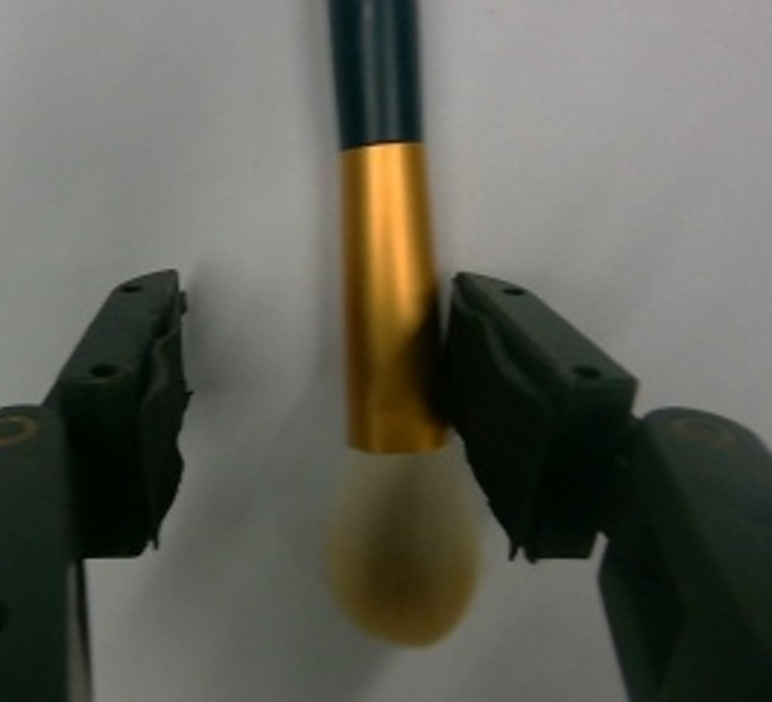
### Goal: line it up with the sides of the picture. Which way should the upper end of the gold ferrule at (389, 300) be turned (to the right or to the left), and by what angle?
turn it to the right by 2°

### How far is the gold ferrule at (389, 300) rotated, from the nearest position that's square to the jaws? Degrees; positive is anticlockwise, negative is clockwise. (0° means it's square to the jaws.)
4

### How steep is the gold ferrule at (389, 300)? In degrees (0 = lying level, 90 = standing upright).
2°

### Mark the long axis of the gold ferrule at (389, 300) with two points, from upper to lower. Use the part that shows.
(383, 144) and (394, 452)

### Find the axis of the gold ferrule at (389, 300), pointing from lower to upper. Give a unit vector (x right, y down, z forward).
(-0.04, -0.99, -0.17)

